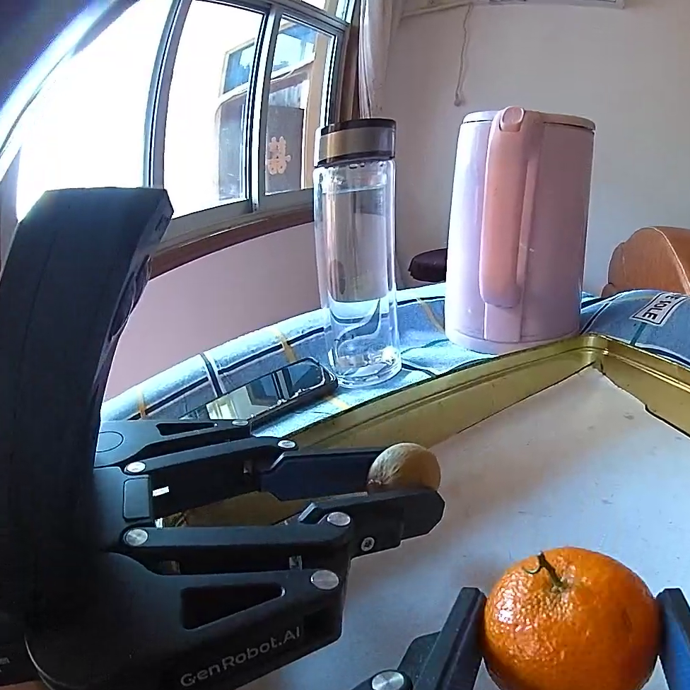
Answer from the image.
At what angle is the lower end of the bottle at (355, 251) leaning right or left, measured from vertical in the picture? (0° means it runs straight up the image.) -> 4° right
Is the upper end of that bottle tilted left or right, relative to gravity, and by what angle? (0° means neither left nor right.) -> 1° left
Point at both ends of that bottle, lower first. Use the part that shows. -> (370, 384) and (353, 119)
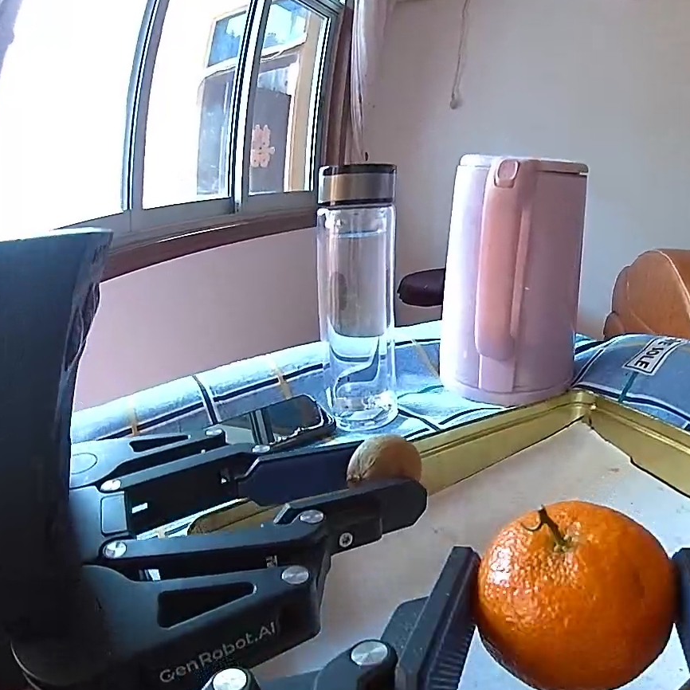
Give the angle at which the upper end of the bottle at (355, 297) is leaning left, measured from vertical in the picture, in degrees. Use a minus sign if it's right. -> 3
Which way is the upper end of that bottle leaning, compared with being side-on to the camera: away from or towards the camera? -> towards the camera
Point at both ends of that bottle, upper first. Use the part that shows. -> (354, 164) and (366, 430)
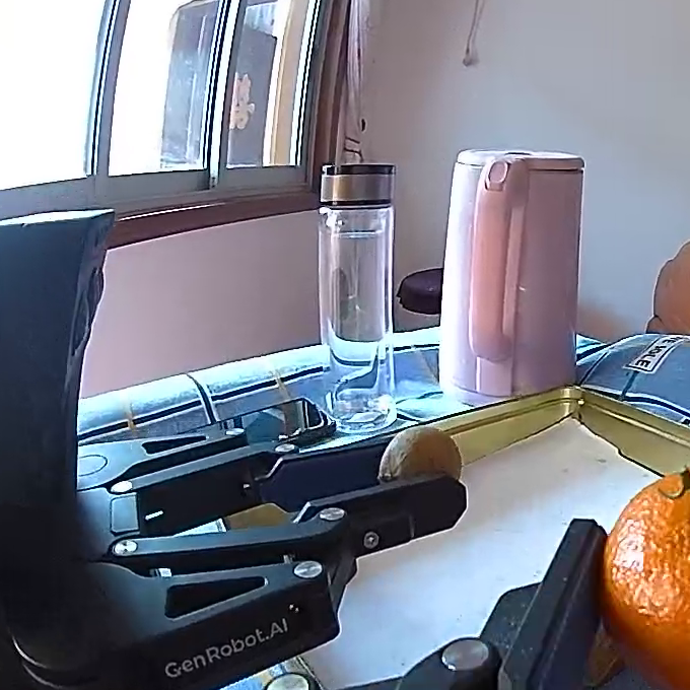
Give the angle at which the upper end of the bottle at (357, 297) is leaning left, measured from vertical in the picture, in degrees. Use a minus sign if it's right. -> 0
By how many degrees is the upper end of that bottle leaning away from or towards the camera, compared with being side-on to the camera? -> 8° towards the camera
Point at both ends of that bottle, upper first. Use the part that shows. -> (362, 163) and (364, 432)
